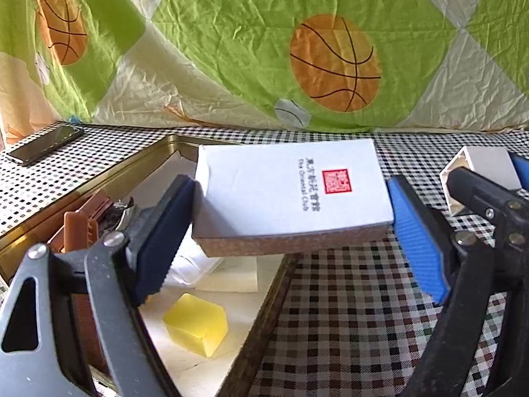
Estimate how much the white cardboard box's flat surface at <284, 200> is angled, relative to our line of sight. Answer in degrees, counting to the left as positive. 0
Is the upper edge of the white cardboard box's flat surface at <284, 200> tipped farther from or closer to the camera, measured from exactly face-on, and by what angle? farther from the camera by 26 degrees
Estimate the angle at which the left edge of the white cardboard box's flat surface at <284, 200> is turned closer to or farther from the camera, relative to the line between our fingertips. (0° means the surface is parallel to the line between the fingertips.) 0 degrees
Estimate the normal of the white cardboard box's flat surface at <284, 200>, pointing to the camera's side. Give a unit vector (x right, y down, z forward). [-0.06, -0.44, -0.89]
